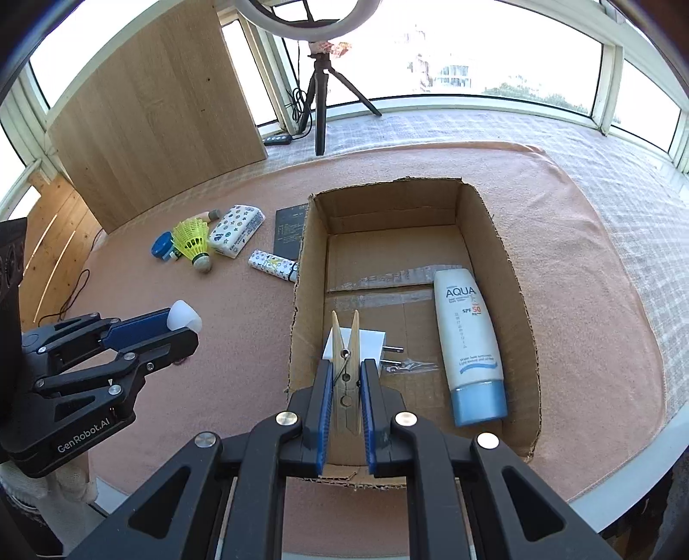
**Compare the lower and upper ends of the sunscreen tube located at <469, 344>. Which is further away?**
The upper end

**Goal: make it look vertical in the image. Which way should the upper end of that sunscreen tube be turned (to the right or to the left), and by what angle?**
Turn it 11° to the right

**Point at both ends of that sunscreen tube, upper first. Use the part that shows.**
<451, 267> and <481, 422>

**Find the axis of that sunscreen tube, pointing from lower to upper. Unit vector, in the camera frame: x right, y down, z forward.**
(0.02, -0.79, 0.61)

